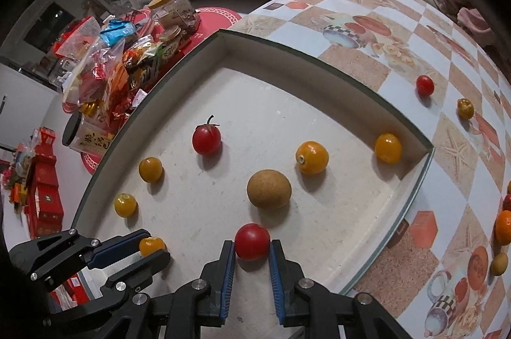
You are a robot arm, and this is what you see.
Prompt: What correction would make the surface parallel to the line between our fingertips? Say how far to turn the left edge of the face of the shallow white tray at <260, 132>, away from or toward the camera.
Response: Turn it 13° toward the camera

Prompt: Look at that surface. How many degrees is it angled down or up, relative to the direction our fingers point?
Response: 24° up

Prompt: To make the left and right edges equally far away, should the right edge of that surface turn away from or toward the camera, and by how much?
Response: Turn it 12° away from the camera

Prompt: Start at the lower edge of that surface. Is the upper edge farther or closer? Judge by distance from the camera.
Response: Farther

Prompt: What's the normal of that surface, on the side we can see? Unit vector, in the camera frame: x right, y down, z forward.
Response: [-0.20, -0.29, -0.94]

